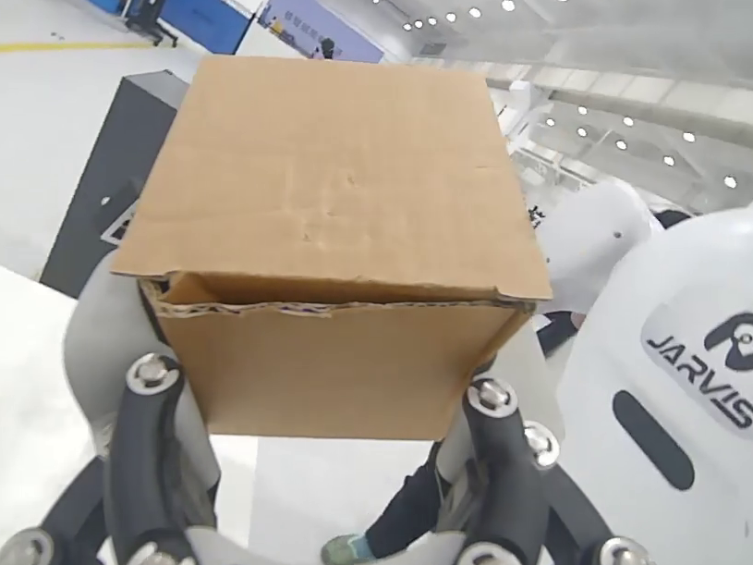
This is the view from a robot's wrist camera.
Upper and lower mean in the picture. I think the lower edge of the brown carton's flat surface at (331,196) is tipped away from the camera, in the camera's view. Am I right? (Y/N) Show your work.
Normal (right, down, forward): (0.13, -0.57, -0.81)
Result: N
